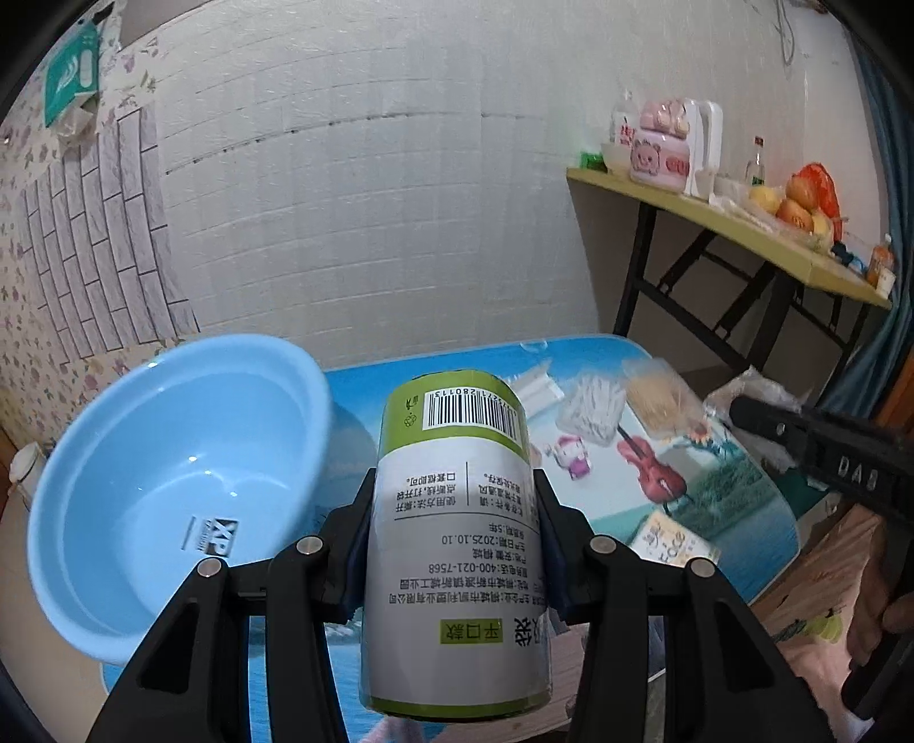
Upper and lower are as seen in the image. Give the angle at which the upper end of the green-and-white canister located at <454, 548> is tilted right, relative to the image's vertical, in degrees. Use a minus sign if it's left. 0
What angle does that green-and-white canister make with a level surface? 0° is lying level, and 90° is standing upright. 14 degrees
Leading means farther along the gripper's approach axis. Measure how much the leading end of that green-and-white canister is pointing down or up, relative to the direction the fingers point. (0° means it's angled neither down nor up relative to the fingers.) 36 degrees up
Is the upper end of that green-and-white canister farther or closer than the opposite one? farther
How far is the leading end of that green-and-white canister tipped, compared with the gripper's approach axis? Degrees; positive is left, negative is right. 0
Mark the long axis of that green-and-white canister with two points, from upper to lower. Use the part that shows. <454, 369> and <455, 722>
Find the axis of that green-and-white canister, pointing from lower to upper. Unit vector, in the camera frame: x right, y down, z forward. x=0.00, y=-0.75, z=0.66
